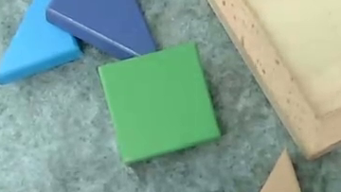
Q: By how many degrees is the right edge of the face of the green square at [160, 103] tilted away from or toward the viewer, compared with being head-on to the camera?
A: 4° toward
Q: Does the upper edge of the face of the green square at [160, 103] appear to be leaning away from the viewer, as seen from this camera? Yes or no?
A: yes
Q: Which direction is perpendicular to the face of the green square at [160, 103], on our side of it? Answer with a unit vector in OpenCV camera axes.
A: x=-0.05, y=-0.23, z=-0.97
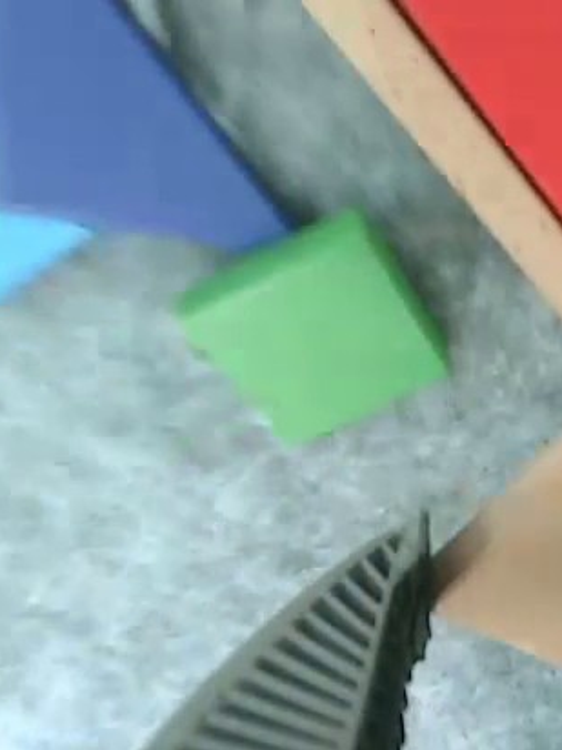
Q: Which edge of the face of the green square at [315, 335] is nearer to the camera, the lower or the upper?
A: upper
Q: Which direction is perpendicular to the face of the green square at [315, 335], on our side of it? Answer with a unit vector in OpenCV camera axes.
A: x=-0.12, y=0.62, z=-0.78
